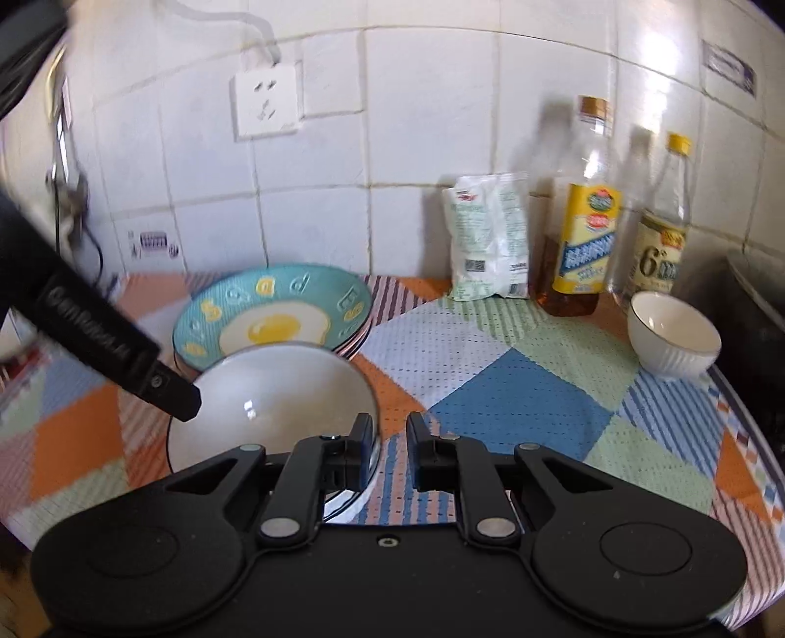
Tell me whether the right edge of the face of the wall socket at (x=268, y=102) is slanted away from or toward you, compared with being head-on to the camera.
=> toward me
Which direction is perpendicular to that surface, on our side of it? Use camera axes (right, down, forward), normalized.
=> [-0.08, 0.52, -0.85]
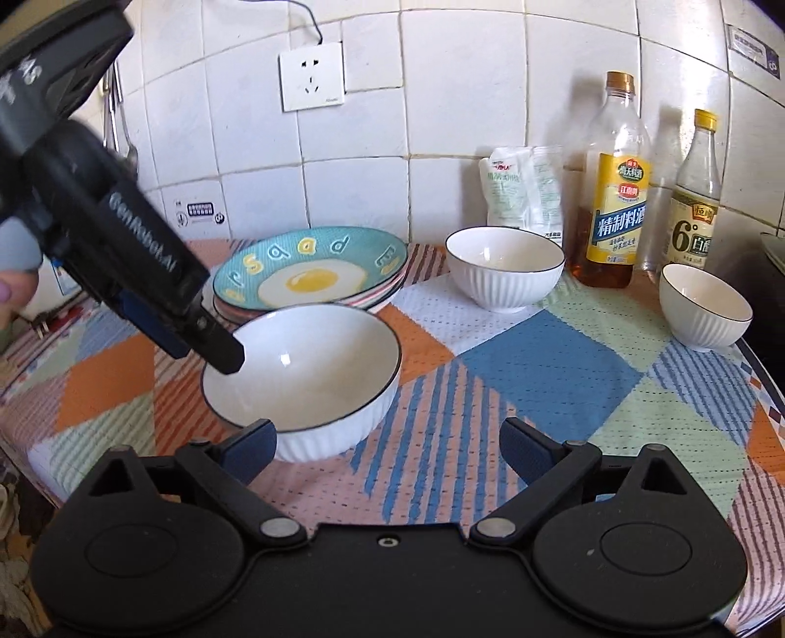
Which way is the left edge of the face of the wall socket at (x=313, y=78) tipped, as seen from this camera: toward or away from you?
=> away from me
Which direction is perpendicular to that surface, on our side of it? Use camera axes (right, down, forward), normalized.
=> [-0.21, 0.52, -0.83]
